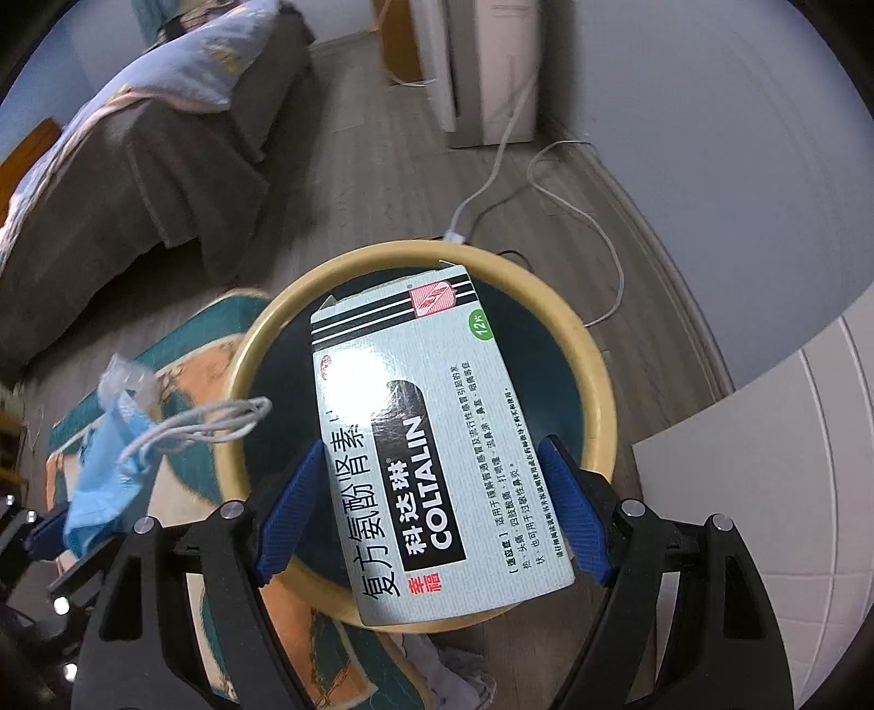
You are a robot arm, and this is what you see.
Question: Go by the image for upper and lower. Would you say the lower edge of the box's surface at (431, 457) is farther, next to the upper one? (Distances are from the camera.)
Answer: nope

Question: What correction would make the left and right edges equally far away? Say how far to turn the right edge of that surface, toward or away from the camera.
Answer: turn it away from the camera by 9 degrees

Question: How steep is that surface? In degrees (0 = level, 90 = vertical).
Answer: 3 degrees

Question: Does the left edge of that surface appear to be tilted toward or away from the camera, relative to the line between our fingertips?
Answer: away from the camera

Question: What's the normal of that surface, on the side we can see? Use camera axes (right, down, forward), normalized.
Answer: x=-0.14, y=-0.45, z=-0.88

